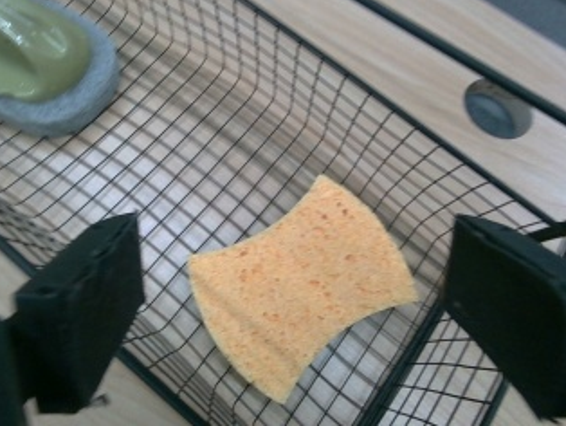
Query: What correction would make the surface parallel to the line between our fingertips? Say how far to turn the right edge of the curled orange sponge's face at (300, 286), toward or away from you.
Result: turn it 3° toward me
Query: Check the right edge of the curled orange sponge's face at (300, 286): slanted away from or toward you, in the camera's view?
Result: away
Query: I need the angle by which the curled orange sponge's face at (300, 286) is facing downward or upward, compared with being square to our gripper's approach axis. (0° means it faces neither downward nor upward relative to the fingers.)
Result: 36° up
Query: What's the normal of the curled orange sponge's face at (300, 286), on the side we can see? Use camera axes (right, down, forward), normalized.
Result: x=0.13, y=-0.31, z=-0.94
